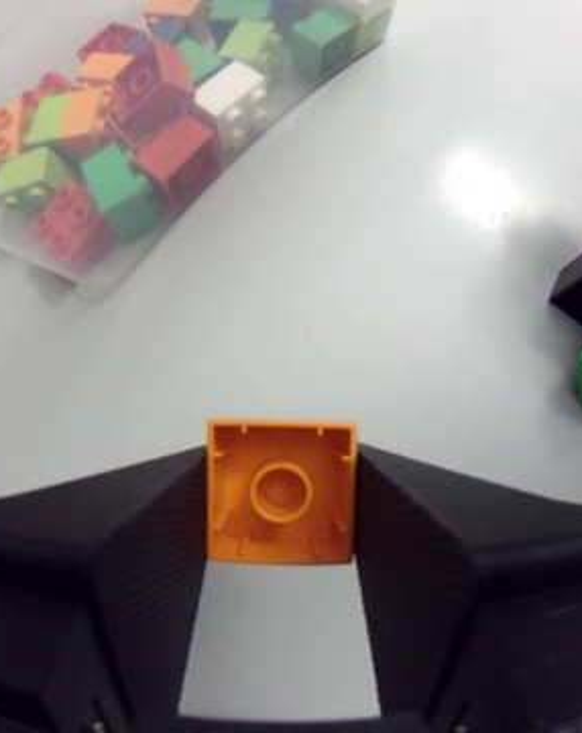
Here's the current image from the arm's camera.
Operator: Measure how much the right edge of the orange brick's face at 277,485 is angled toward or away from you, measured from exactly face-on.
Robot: 4 degrees toward me
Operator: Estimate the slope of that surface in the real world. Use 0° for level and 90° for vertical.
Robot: 5 degrees
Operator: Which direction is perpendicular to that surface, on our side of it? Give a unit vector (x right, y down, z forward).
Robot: (-0.03, -0.08, -1.00)
